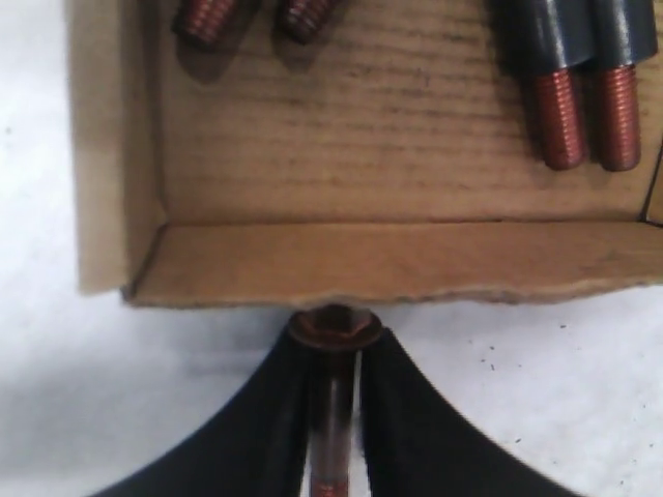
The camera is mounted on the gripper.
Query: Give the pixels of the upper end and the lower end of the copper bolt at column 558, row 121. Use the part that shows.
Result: column 552, row 72 and column 564, row 169
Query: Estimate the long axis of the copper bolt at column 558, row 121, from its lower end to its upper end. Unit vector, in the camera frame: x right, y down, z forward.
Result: x=-0.30, y=-0.84, z=-0.44
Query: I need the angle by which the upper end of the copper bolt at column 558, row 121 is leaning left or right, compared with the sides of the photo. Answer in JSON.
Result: {"direction": "left", "degrees": 7}
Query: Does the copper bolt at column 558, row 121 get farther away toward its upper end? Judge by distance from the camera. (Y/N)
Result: N
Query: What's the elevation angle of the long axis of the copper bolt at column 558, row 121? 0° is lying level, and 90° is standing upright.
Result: 3 degrees
